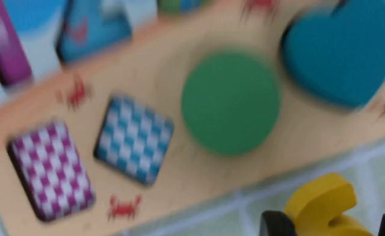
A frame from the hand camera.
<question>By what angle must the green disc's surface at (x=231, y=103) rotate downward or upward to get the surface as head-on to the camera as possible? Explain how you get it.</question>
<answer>Normal (right, down, forward): (-0.03, 0.11, -0.99)
Result: turn it 4° upward</answer>
